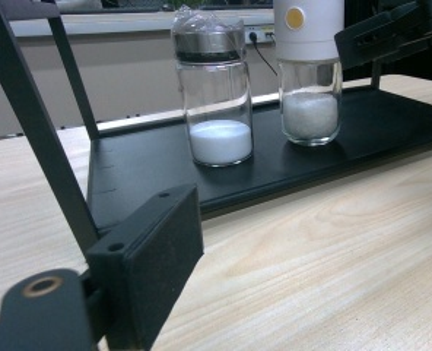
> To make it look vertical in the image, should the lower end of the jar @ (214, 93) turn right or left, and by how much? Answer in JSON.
{"turn": "left", "degrees": 6}
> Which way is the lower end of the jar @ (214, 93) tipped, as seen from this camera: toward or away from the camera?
Away
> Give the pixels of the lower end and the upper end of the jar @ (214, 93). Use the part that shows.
(222, 166) and (205, 11)
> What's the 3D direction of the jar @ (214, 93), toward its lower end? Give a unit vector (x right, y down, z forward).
x=0.10, y=0.88, z=0.46
